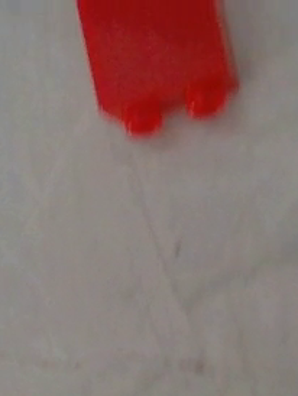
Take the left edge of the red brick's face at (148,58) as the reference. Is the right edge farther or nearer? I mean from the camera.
nearer

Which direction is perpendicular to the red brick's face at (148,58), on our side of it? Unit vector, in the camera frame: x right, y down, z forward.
[-0.30, -0.03, -0.95]

